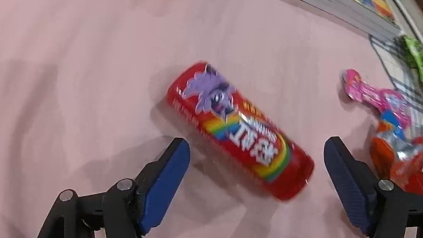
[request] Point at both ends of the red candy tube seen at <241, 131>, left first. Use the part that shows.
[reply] <181, 74> and <304, 186>
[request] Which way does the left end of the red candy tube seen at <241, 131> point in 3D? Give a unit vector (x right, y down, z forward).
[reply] (-0.72, -0.69, 0.03)
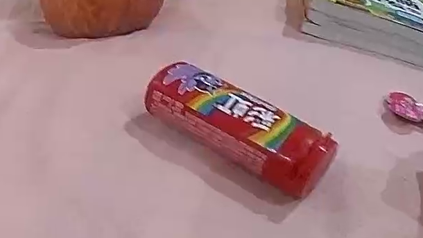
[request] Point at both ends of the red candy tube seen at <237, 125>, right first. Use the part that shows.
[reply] <320, 179> and <153, 75>
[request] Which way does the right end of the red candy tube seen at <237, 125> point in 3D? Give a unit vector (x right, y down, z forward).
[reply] (0.76, 0.49, -0.42)
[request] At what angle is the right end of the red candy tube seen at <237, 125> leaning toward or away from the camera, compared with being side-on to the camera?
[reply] 23° toward the camera
